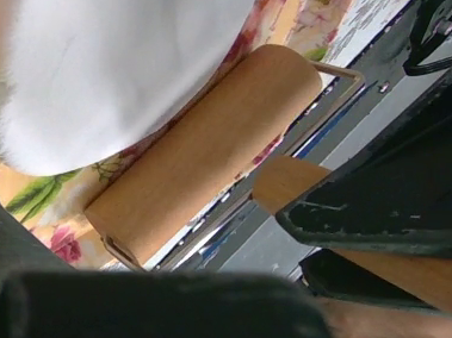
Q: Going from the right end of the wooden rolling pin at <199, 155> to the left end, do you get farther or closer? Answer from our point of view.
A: Closer.
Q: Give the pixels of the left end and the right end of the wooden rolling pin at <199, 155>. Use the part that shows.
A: <108, 244> and <300, 55>
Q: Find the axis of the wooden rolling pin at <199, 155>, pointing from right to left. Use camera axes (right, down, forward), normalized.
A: [-0.63, 0.69, -0.36]
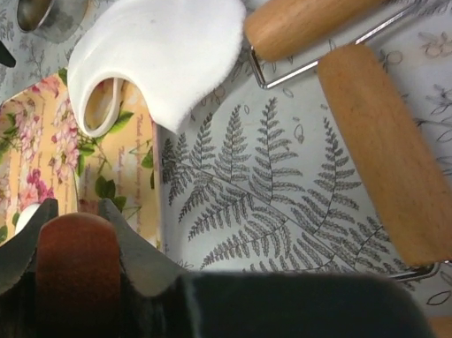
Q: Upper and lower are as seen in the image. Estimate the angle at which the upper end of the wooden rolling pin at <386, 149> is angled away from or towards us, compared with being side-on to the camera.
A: 15° away.
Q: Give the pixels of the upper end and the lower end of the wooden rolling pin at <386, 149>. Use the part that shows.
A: <341, 47> and <437, 263>
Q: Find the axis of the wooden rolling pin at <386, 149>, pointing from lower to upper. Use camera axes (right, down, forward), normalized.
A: [-0.22, -0.93, 0.30]
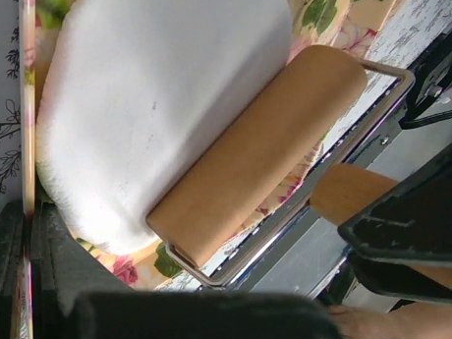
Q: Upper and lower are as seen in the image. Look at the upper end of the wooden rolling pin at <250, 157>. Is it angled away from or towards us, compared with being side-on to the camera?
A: Away.
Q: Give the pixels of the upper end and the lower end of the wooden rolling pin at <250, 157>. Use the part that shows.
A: <341, 51> and <172, 247>
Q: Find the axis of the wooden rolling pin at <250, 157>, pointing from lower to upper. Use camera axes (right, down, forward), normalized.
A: [0.60, -0.76, 0.25]
